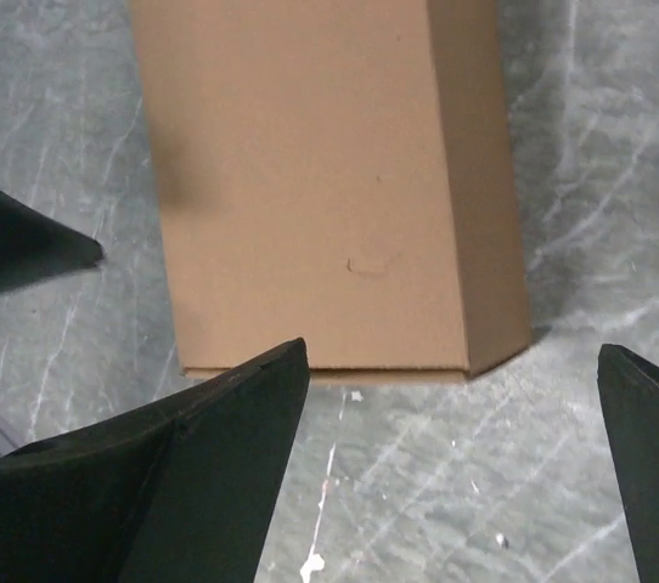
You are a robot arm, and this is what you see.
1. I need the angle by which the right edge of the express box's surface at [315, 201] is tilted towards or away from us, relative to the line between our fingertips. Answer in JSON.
{"direction": "towards", "degrees": 28}
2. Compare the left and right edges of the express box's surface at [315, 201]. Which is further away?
the left edge
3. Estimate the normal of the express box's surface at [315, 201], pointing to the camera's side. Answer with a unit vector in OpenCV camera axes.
(-0.69, 0.10, -0.72)
